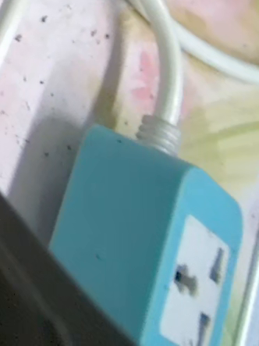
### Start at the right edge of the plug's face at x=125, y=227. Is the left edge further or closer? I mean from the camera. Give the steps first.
Normal (right, down, forward): [-0.30, -0.31, -0.90]
Result: Further.

